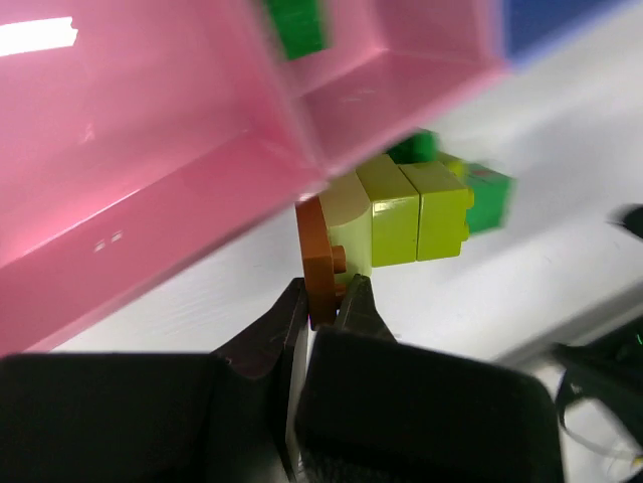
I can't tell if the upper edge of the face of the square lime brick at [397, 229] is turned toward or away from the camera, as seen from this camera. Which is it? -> Toward.
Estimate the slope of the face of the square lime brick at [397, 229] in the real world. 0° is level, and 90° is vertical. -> 15 deg.
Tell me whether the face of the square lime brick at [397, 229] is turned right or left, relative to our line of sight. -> Right.
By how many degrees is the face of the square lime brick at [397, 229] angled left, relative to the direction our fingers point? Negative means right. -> -10
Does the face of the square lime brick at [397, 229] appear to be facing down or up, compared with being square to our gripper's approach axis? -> Up.
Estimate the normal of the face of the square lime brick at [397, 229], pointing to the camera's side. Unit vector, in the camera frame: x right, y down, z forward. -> (0.15, 0.48, -0.86)
